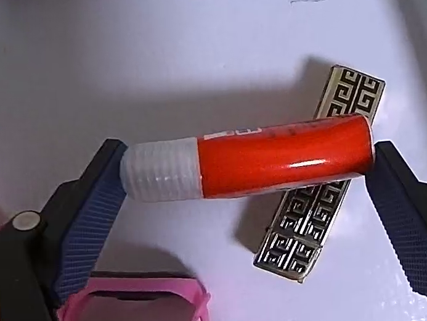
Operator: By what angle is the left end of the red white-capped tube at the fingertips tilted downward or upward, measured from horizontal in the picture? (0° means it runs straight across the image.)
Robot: downward by 9 degrees
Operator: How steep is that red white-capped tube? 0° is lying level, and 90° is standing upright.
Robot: 6 degrees
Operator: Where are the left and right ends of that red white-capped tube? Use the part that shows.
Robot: (120, 178) and (372, 138)
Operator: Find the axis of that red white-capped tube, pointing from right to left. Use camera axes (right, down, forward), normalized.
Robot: x=-0.99, y=0.15, z=0.03
